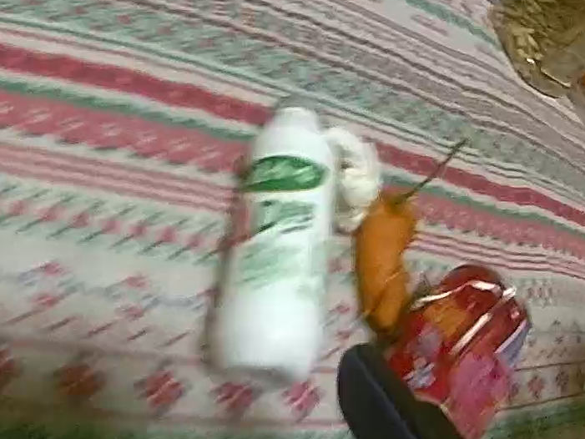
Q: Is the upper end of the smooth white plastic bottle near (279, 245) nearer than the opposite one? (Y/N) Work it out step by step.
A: Ends: upper (290, 103); lower (261, 386)
Axis, lower to upper (right, down, forward): x=0.07, y=-0.85, z=0.52
Result: N
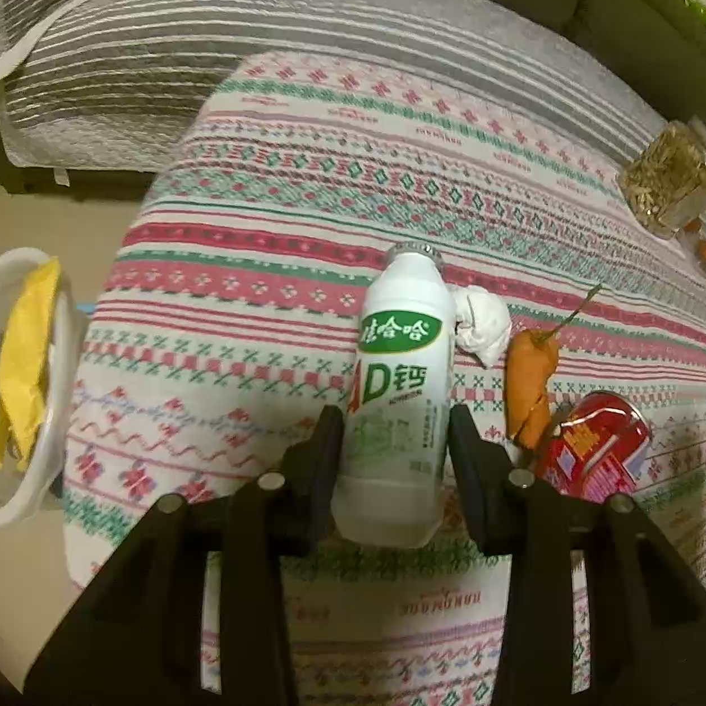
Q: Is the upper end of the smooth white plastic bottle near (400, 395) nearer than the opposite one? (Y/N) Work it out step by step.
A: Ends: upper (415, 242); lower (384, 546)
Axis, lower to upper (right, down, forward): x=0.15, y=-0.93, z=0.34
Result: N
